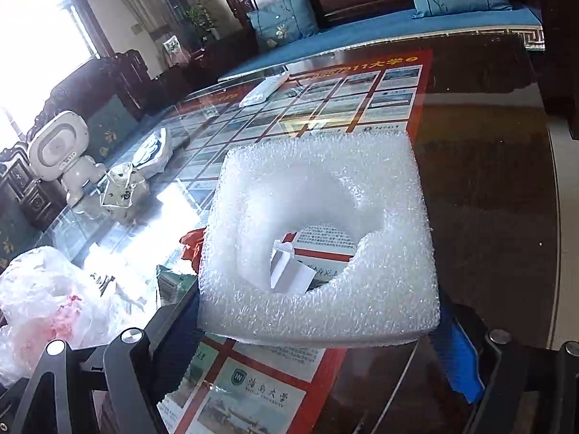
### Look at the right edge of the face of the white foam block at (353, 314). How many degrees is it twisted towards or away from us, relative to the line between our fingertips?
8° towards us.

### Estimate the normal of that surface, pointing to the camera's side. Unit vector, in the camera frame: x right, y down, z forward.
[-0.20, -0.42, -0.89]

